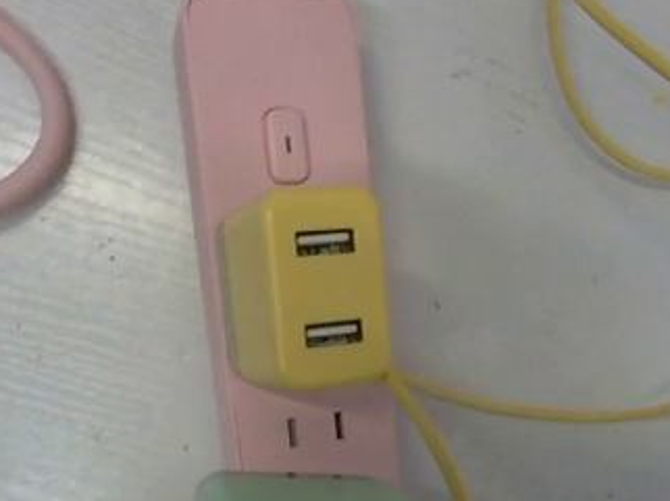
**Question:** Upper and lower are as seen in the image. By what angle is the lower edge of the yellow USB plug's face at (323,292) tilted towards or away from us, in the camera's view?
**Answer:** Towards by 2 deg

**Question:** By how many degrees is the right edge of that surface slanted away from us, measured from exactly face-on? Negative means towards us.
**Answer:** 14

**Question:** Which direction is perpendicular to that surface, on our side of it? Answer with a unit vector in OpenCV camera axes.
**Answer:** (0.26, -0.07, -0.96)

